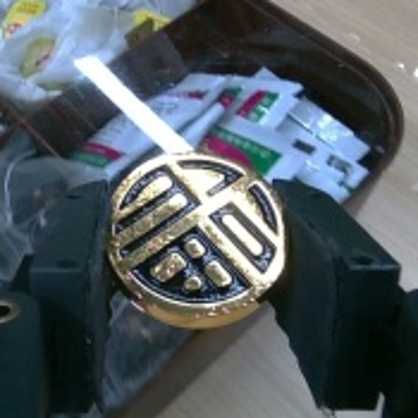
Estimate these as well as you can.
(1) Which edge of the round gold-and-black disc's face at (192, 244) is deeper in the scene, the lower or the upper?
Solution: upper
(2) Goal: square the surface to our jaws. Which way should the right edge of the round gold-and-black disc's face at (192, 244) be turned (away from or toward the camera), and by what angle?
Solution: turn it away from the camera by 4 degrees
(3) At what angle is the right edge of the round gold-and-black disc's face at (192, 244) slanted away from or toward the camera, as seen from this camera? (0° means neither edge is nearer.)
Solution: away by 1 degree
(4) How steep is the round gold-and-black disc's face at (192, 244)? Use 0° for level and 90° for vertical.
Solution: 4 degrees
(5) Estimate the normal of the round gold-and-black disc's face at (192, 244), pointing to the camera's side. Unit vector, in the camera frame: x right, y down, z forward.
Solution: (0.04, -0.43, -0.90)
